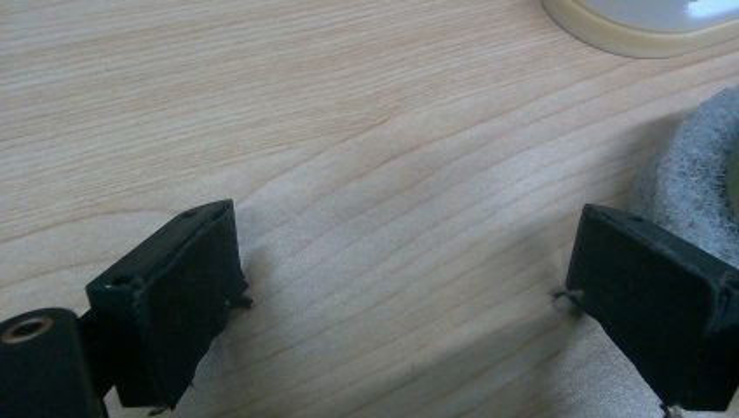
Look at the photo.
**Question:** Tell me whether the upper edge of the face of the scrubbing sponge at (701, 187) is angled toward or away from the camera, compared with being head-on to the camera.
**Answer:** away

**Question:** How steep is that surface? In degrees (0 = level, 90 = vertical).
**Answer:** 7 degrees

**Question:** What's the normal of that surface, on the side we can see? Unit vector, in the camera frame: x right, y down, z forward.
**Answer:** x=-0.11, y=-0.42, z=-0.90

